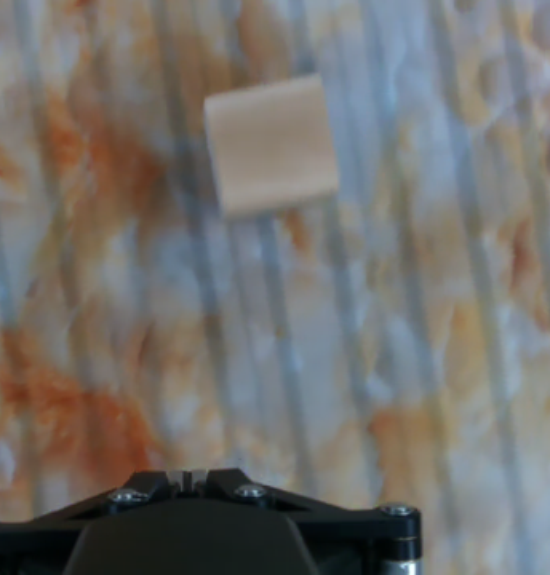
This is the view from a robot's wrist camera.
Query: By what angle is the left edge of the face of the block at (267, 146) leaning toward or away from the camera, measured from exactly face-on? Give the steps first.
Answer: Normal (right, down, forward): x=0.11, y=0.00, z=-0.99
Result: 6° toward
